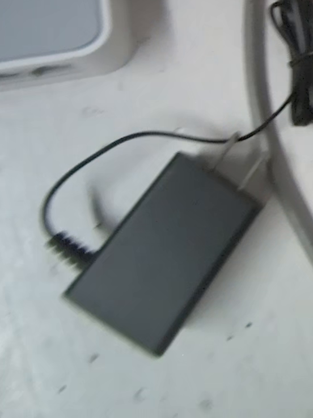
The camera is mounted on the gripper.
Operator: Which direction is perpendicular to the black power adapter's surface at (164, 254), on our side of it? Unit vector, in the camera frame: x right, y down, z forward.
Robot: (-0.29, 0.02, -0.96)
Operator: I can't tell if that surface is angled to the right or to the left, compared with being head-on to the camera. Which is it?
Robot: Left.
